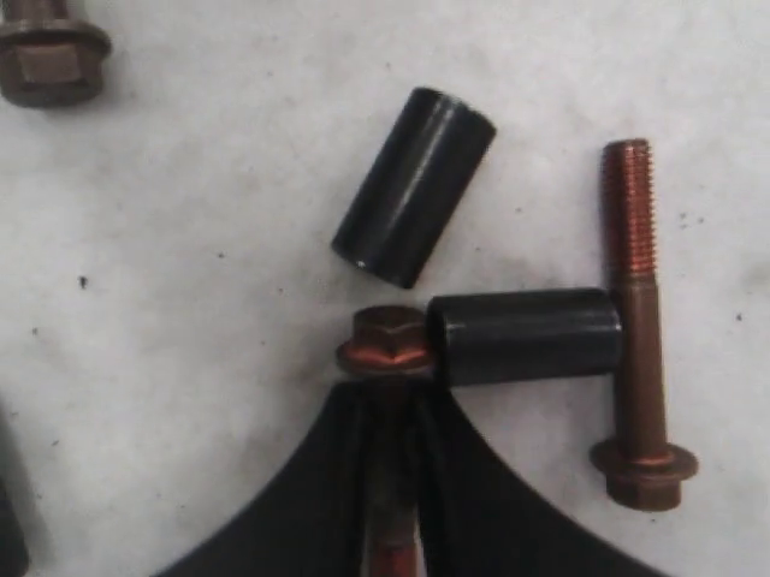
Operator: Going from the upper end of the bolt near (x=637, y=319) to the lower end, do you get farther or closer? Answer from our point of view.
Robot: farther
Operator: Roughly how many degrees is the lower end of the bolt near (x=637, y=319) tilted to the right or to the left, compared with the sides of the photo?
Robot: 4 deg right
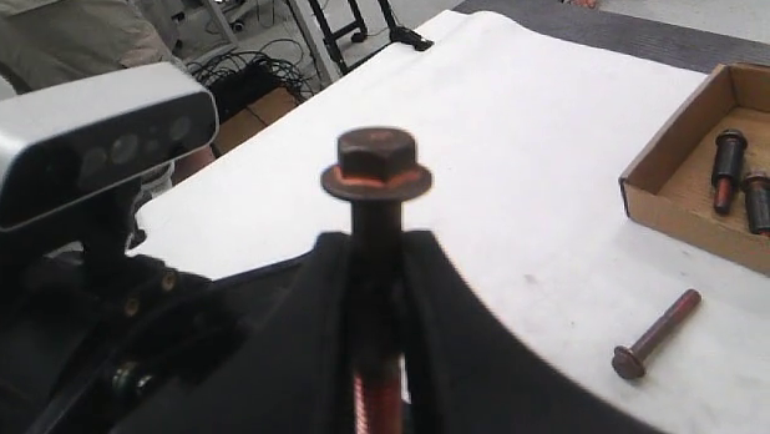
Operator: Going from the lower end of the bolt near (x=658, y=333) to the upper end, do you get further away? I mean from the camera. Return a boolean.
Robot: true
